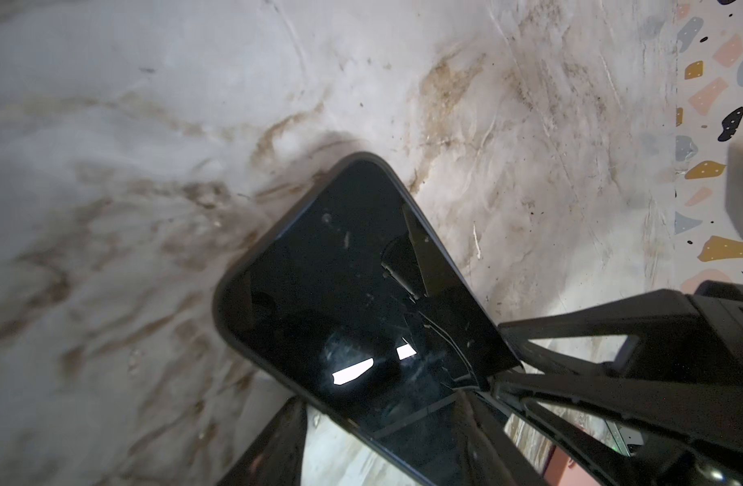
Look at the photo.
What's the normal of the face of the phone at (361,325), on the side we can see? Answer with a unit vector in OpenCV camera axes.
x=0.47, y=0.05, z=-0.88
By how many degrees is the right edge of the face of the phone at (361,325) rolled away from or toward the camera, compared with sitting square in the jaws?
29 degrees away from the camera.
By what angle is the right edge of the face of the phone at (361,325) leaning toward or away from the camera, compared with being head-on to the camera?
27 degrees away from the camera.
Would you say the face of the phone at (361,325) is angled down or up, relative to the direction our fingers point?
Up.
